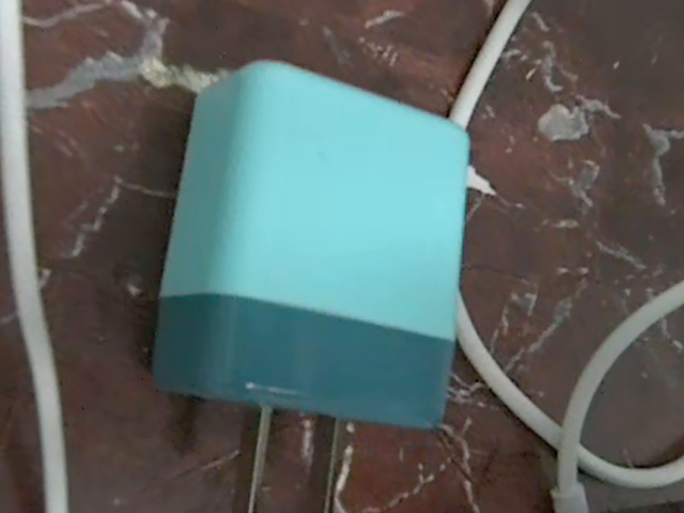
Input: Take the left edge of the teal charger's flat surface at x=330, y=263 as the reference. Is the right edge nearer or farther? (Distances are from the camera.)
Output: Farther
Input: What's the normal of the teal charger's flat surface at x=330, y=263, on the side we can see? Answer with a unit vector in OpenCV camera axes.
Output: x=0.52, y=-0.08, z=-0.85
